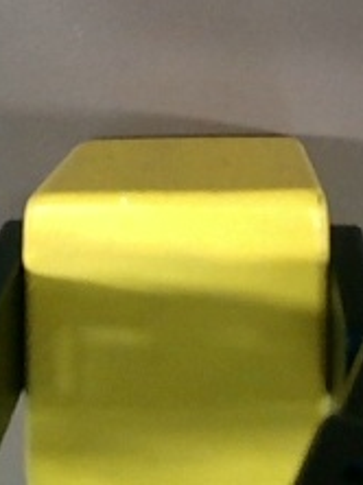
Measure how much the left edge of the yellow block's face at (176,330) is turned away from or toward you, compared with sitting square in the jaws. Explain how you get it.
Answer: Normal (right, down, forward): (-0.06, 0.32, -0.95)
Line between the fingertips: (1.00, 0.00, -0.07)
Result: 0 degrees
